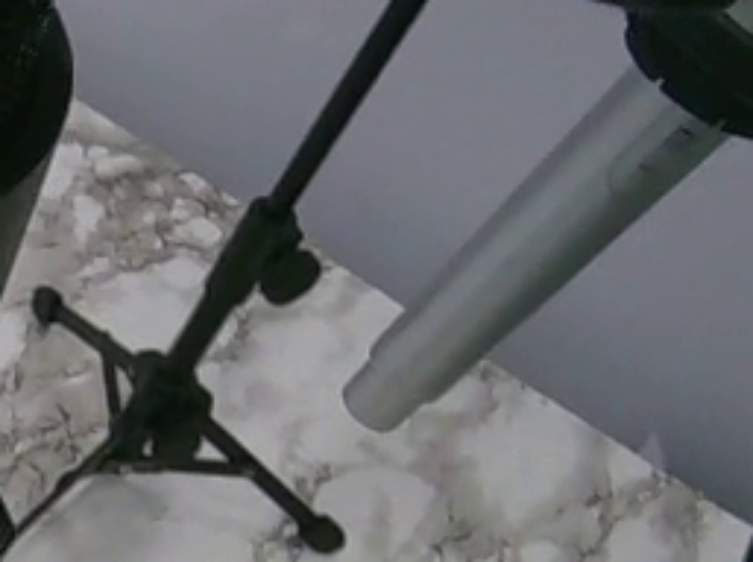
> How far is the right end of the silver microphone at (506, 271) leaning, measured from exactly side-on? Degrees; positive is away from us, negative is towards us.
-26
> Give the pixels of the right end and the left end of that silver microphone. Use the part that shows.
(685, 93) and (359, 418)
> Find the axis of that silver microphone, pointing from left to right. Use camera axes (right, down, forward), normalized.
(0.55, -0.68, -0.48)
